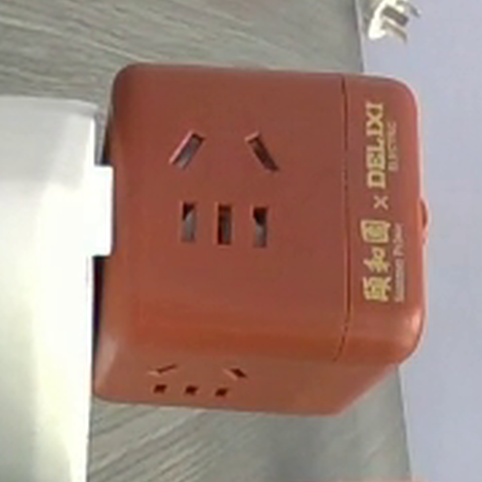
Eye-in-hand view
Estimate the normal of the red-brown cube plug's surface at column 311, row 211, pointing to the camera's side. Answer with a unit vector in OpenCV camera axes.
(0.23, -0.39, -0.89)
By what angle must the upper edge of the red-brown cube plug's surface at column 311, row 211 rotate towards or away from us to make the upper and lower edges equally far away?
Turn it 25 deg towards us.
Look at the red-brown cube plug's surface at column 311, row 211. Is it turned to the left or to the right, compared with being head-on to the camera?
To the right.
